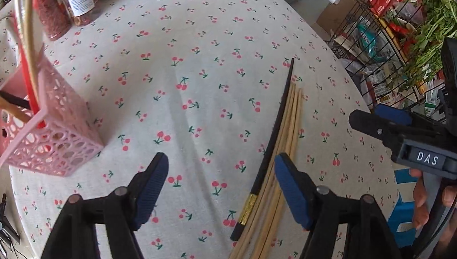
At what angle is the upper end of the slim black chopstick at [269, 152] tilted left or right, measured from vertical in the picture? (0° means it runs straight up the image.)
18 deg right

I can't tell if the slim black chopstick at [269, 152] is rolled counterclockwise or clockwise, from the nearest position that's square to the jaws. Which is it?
clockwise

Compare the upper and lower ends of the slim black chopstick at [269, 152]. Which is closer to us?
lower

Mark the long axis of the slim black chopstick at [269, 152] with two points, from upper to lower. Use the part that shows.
[293, 58] and [233, 241]

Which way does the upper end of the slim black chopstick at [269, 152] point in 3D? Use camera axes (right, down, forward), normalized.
(0.37, -0.85, 0.37)

